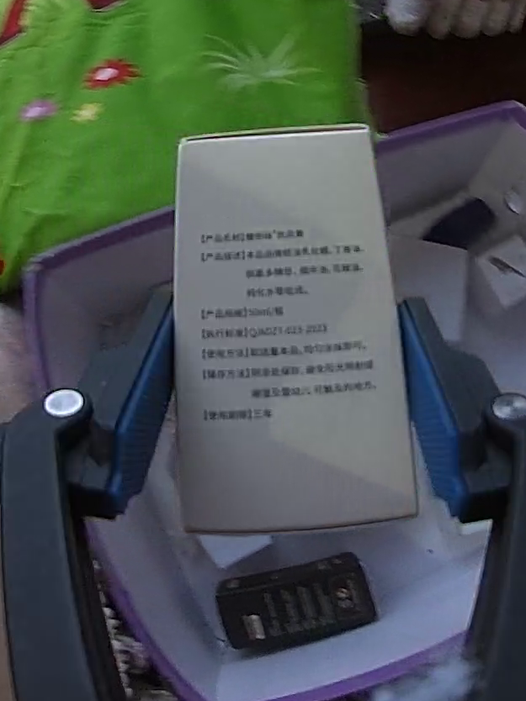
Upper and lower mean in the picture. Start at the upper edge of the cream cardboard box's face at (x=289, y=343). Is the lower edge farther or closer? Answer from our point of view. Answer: Closer.
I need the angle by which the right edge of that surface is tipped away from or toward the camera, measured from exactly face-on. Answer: 0 degrees.
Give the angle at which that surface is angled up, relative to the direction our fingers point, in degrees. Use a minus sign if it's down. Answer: 43
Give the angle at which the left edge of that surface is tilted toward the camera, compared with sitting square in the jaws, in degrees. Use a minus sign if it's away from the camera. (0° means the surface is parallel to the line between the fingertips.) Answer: 0
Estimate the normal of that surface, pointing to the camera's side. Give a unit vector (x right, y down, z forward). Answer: [-0.05, -0.15, -0.99]
